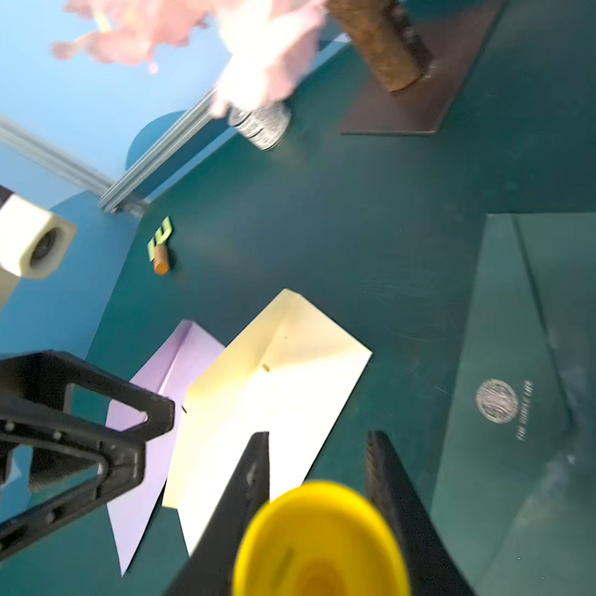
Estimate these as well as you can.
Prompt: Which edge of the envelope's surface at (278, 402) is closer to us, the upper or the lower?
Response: lower

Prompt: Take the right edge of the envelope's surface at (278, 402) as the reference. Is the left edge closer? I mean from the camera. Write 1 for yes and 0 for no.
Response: 0

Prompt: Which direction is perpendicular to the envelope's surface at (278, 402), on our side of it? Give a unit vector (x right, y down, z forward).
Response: x=-0.68, y=-0.38, z=-0.63

